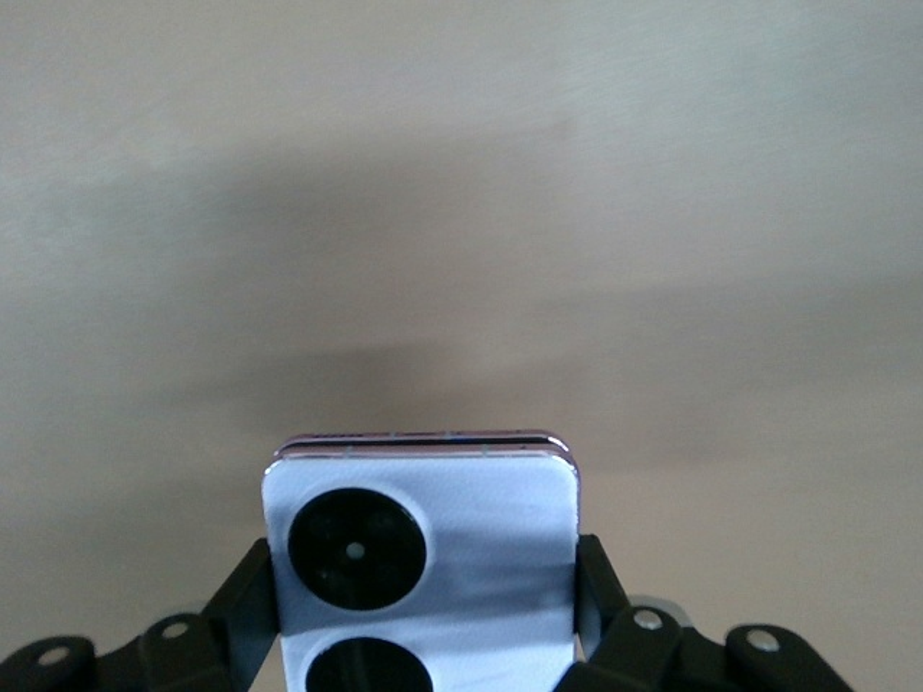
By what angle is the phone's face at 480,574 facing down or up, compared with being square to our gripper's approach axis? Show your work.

Normal (right, down, forward): (0.00, 0.18, -0.98)
Fingers: (0.00, -0.11, 0.99)
Result: Down by 4 degrees

